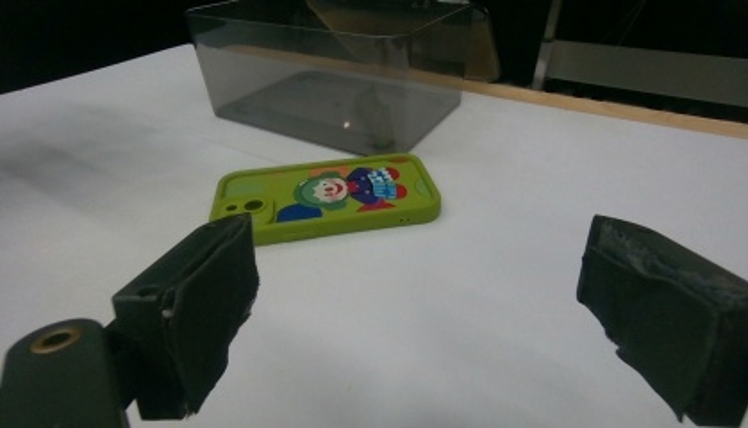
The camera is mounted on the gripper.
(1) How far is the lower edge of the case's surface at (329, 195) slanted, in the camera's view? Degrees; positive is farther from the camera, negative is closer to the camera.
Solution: -56
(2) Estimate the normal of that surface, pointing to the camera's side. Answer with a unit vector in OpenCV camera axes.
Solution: x=-0.03, y=-0.80, z=-0.60
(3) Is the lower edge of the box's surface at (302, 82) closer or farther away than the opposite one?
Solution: Farther away
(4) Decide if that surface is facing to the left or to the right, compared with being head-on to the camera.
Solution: Left
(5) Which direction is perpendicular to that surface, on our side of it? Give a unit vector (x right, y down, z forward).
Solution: x=-0.52, y=0.53, z=-0.67
